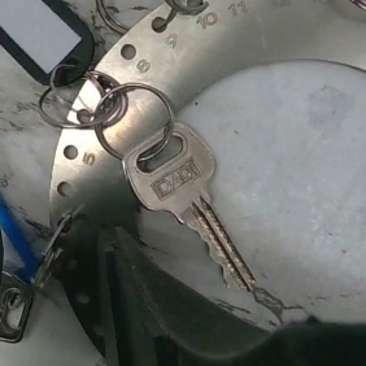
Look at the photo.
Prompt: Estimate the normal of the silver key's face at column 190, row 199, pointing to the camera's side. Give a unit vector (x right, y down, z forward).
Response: (0.01, 0.11, -0.99)

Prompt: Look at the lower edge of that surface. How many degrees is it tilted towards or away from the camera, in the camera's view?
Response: 8 degrees away

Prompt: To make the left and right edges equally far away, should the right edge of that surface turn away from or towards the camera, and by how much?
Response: turn it 1 degree towards the camera

